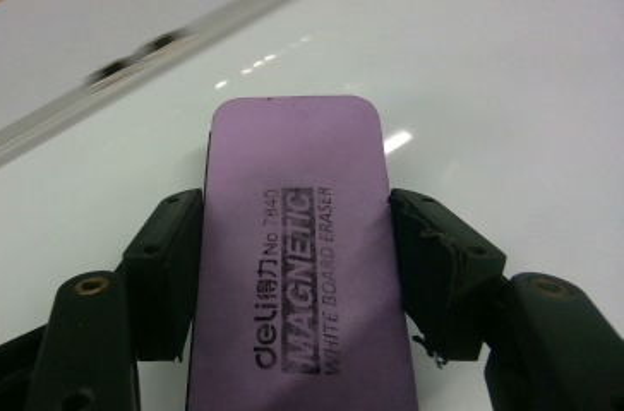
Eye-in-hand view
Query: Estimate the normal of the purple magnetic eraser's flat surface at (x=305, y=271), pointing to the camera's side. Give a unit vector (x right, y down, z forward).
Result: (0.10, -0.43, -0.90)
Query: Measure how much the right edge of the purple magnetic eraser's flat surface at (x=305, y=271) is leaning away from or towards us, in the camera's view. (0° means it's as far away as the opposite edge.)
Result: away by 6°
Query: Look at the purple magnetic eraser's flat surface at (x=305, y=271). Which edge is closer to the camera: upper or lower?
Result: lower
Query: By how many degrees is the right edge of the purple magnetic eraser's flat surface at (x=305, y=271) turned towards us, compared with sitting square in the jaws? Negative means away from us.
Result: 1
